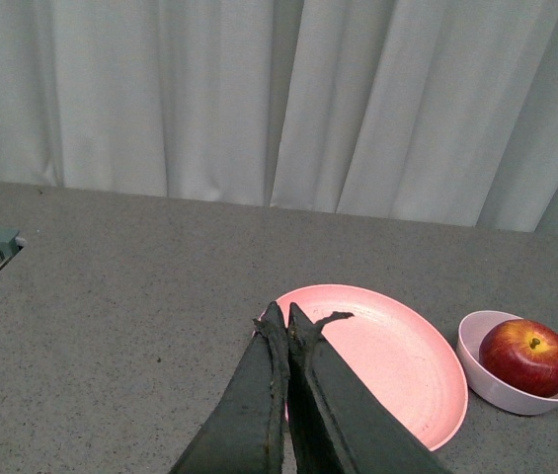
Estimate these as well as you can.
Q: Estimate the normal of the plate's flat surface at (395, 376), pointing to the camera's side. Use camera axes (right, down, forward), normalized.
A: [0.10, -0.83, -0.54]
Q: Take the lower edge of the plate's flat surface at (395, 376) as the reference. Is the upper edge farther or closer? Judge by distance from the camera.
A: farther
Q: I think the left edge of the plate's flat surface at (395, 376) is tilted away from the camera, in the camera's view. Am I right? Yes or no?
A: no
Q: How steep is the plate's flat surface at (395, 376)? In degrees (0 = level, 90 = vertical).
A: 2°
